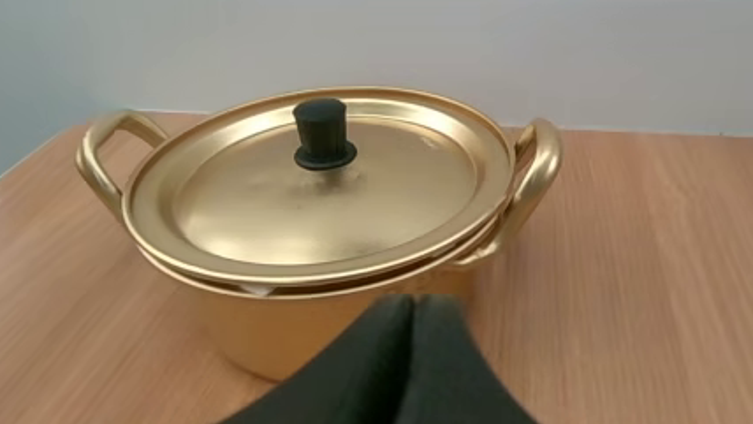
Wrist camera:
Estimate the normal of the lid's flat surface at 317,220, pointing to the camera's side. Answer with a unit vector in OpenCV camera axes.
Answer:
(-0.10, -0.84, -0.53)
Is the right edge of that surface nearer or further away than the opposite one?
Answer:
Nearer
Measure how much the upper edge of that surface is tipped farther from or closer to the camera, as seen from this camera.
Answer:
58 degrees farther from the camera
